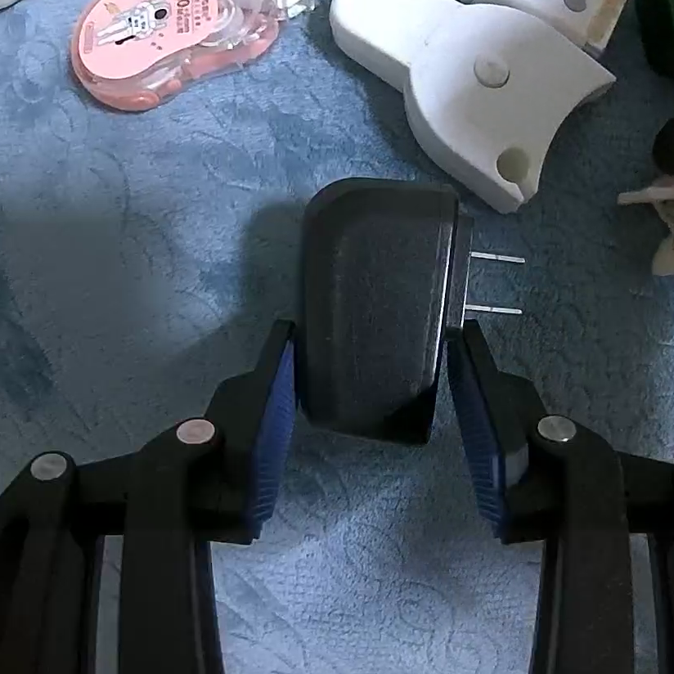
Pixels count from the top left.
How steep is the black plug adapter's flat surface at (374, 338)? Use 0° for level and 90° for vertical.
15 degrees
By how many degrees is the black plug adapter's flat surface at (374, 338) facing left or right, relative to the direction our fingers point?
left by 6 degrees
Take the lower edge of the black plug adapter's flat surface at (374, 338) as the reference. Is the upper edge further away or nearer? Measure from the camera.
nearer
